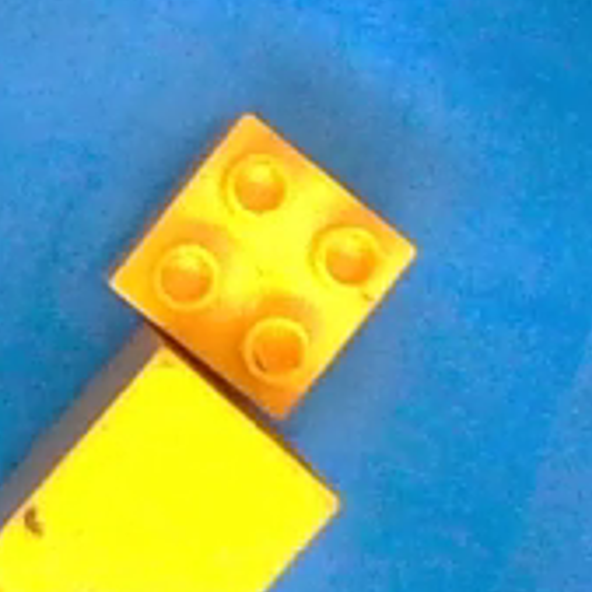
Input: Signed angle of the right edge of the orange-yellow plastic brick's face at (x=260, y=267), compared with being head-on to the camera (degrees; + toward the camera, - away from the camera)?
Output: -8
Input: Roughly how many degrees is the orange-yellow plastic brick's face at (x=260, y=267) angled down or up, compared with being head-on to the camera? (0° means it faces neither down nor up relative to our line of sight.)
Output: 2° down
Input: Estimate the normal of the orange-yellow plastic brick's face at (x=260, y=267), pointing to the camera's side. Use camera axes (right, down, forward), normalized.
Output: (0.16, 0.05, -0.99)
